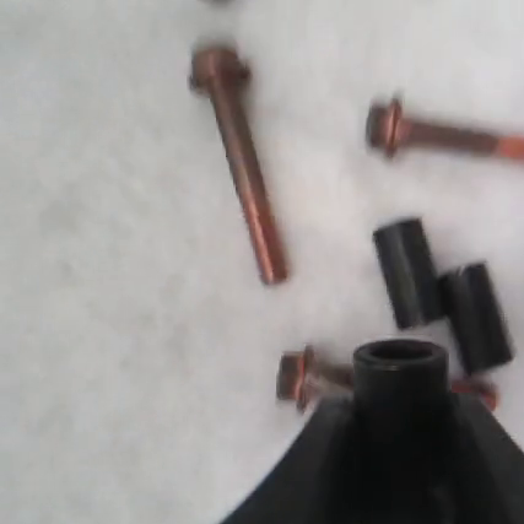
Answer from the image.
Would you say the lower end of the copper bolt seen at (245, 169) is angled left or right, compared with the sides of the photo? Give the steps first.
Ends: lower (277, 283); upper (210, 45)
Result: right
